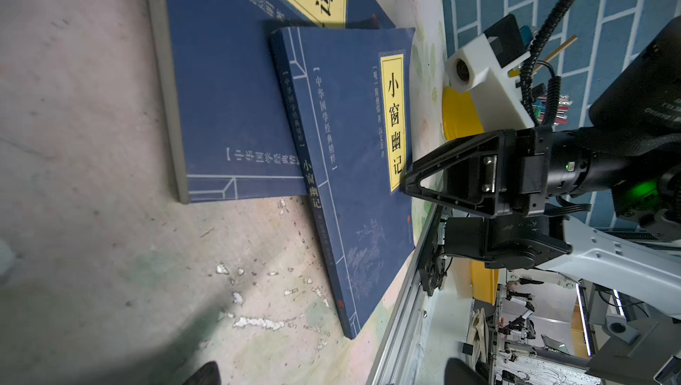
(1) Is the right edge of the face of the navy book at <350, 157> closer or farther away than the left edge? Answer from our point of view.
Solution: Farther away.
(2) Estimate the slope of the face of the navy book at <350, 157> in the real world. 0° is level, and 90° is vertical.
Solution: 5 deg.
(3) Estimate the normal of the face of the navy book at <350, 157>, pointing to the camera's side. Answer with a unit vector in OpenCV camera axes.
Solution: [0.81, 0.03, -0.59]
